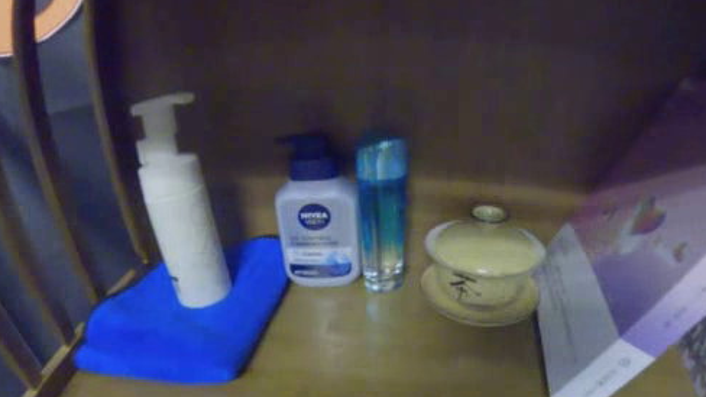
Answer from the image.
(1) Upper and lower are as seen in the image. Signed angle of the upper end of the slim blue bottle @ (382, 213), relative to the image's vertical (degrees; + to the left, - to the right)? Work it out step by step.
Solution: Ends: upper (382, 136); lower (383, 292)
Result: 1
